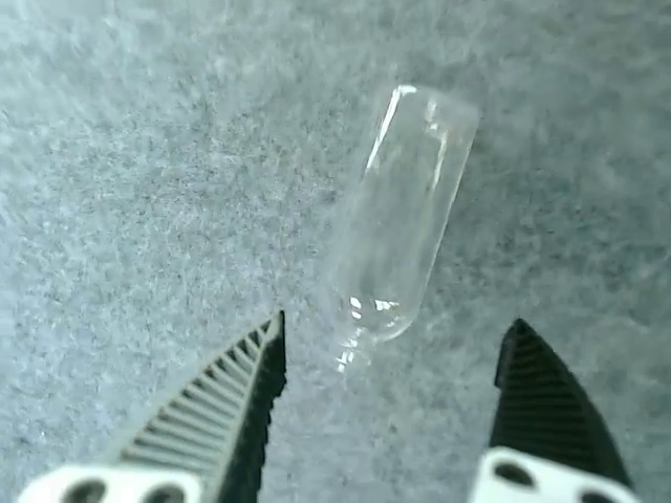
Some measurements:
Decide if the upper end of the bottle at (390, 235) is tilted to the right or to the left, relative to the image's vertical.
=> right
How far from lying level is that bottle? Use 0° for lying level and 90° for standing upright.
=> 0°
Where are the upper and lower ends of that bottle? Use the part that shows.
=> (438, 91) and (345, 372)
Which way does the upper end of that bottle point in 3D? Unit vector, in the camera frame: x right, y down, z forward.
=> x=0.31, y=-0.95, z=-0.04
